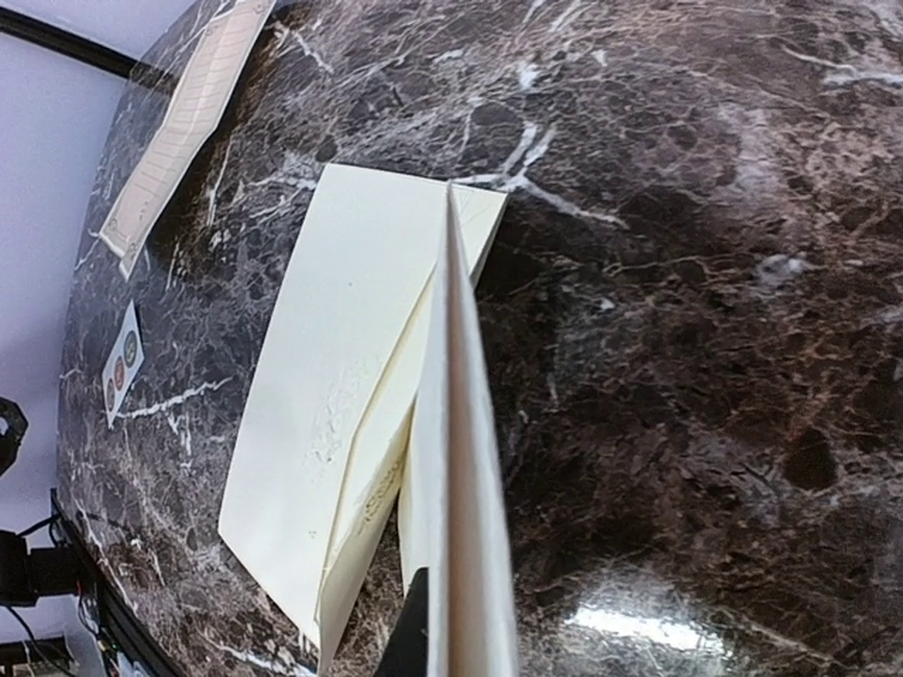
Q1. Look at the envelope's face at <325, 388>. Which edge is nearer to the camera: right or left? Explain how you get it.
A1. Normal (right, down, forward): [-0.56, -0.13, -0.82]
Result: right

